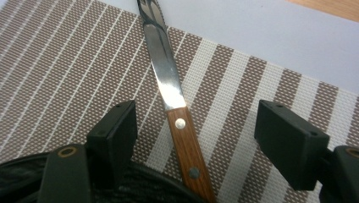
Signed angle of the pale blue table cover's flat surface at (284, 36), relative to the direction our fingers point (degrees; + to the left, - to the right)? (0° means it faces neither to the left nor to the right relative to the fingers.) 4
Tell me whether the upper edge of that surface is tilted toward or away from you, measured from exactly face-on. Away from me.
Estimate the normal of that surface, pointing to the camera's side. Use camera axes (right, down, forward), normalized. x=-0.06, y=-0.22, z=-0.97
